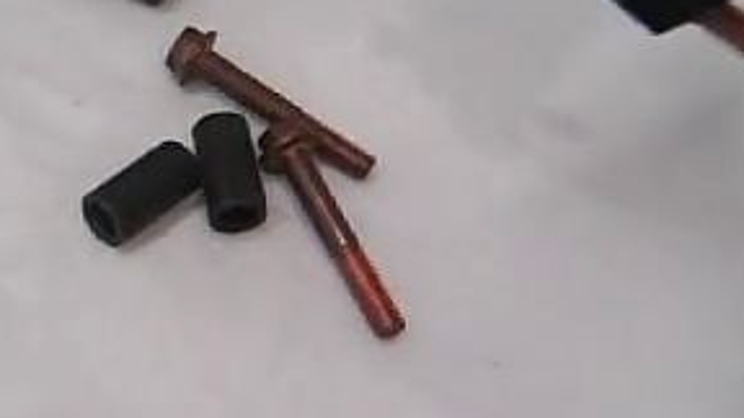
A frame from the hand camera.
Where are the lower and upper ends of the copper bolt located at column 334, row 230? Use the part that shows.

column 394, row 336 and column 275, row 124

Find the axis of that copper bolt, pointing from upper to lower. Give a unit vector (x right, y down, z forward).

(0.47, 0.82, -0.31)

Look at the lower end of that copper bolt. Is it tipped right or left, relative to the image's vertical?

right

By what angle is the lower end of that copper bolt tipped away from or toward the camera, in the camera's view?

18 deg toward

